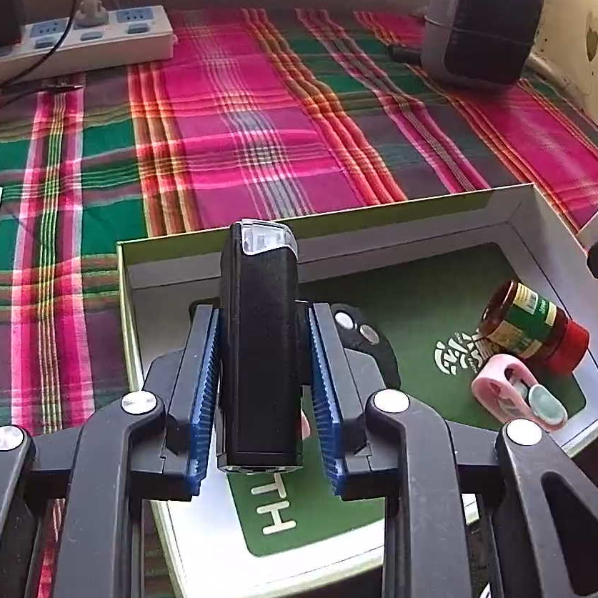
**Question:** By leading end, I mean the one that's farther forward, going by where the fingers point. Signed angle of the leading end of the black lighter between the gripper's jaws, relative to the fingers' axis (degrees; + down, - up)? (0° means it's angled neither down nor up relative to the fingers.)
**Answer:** -40

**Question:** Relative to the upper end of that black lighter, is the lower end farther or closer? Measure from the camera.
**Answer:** Closer

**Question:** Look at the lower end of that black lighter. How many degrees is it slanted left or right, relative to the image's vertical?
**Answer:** 0°

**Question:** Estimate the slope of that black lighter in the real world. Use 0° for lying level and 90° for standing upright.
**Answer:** 10°

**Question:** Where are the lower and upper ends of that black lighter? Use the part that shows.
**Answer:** (x=260, y=472) and (x=260, y=219)

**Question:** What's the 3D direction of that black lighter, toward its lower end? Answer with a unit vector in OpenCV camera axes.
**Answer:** x=0.04, y=0.92, z=-0.38

